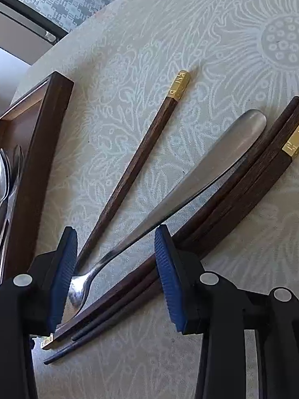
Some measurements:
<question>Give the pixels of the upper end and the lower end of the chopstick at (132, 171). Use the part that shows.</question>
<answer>(186, 71) and (75, 269)</answer>
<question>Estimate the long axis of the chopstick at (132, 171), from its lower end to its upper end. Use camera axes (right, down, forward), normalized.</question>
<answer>[0.50, -0.86, -0.14]</answer>
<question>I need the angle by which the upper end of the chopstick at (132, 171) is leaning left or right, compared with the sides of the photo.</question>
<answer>right by 29°</answer>
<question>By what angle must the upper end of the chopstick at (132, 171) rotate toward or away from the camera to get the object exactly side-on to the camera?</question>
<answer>turn it away from the camera by 5°</answer>
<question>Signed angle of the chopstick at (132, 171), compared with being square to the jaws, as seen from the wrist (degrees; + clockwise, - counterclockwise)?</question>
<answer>29</answer>
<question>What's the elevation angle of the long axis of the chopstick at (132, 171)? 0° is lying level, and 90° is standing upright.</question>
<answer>1°</answer>
